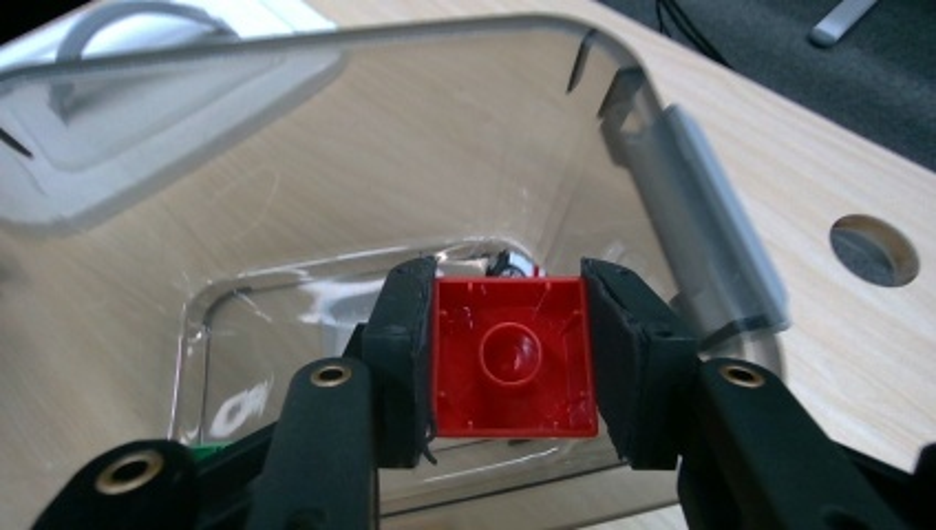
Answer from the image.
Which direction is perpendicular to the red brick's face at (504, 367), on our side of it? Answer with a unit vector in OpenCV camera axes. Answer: x=-0.04, y=-0.39, z=-0.92
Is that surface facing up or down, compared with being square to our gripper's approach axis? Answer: up
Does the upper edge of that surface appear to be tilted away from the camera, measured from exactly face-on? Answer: yes
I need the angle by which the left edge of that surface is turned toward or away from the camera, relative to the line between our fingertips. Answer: away by 3°
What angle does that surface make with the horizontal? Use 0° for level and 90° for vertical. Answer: 6°
